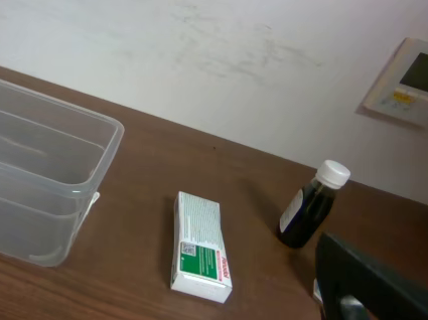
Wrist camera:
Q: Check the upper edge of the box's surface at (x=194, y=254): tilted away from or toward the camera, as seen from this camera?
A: Away.
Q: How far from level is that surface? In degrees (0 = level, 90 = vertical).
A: 4 deg.
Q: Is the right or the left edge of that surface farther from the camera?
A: Right.
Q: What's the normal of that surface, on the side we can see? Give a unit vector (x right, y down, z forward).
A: x=0.33, y=-0.81, z=-0.48
